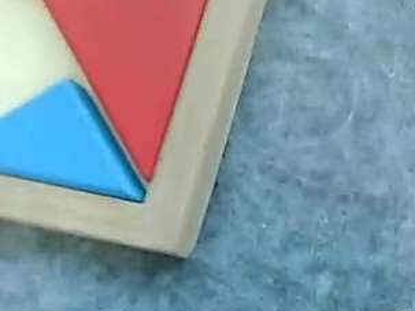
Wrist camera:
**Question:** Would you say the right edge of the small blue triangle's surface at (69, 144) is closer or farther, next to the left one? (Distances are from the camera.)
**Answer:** closer

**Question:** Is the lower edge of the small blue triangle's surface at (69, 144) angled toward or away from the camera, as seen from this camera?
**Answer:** toward the camera

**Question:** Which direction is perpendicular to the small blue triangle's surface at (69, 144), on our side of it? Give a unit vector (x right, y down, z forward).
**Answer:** (-0.36, -0.27, -0.89)

